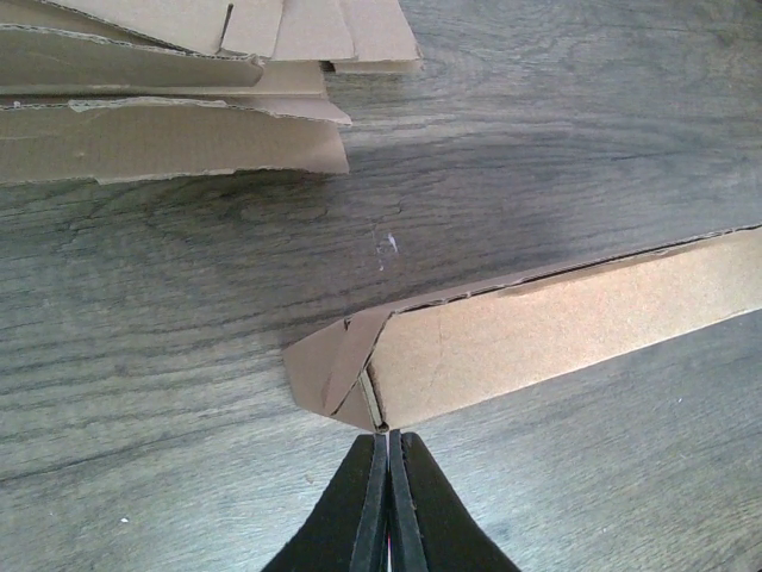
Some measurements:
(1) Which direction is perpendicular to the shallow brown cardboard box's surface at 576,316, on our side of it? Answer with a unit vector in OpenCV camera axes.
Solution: (0.36, -0.02, -0.93)
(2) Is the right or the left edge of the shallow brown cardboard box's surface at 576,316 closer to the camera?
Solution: The left edge.
